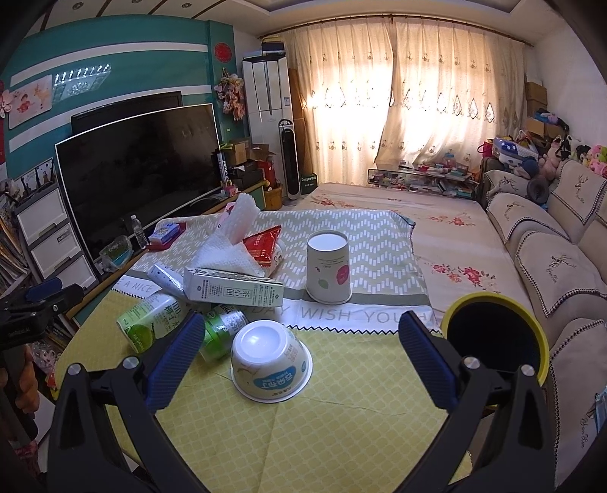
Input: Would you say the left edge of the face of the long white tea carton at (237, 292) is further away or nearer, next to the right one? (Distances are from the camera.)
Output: nearer
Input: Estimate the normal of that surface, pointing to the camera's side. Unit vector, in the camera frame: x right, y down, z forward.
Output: [0.59, 0.00, -0.81]
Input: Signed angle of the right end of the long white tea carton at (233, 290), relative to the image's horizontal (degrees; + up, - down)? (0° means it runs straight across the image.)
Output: -5
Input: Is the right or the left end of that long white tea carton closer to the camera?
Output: left
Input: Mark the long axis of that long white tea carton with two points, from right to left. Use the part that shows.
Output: (283, 293) and (182, 285)
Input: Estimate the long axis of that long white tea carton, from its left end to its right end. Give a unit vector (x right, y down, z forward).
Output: [0.80, 0.15, 0.58]
